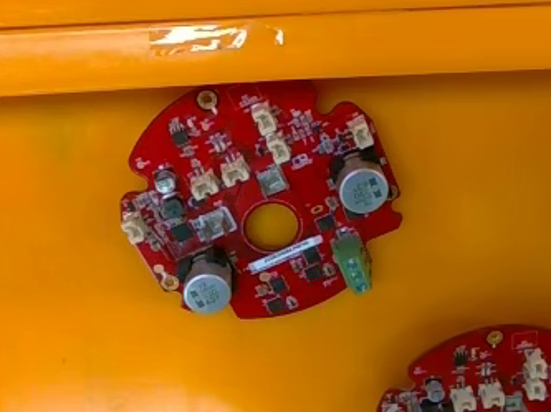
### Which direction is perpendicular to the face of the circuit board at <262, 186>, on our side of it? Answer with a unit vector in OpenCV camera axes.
x=0.05, y=0.44, z=-0.90

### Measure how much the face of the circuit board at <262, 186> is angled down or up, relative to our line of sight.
24° down

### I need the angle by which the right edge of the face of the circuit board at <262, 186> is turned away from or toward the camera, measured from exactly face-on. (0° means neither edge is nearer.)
2° away

